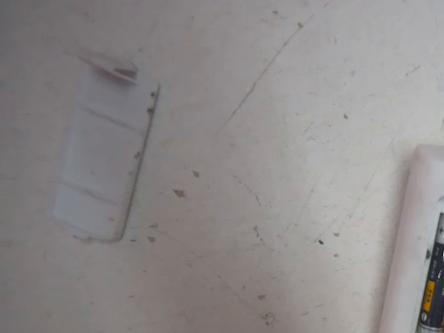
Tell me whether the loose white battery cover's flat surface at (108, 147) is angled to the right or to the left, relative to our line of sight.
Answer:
Left.
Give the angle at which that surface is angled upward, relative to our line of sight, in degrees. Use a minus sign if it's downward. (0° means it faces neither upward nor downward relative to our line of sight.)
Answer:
11
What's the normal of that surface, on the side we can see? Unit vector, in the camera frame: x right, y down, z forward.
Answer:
x=-0.53, y=-0.15, z=-0.84
